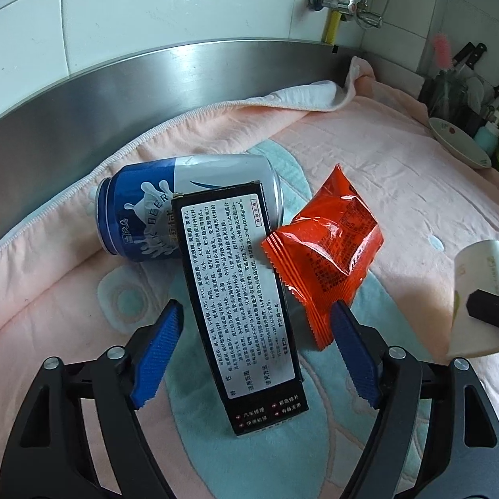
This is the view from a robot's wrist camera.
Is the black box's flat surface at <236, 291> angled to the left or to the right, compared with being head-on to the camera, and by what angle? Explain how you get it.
Normal (right, down, forward): (0.18, -0.04, -0.98)
Result: 7° right.
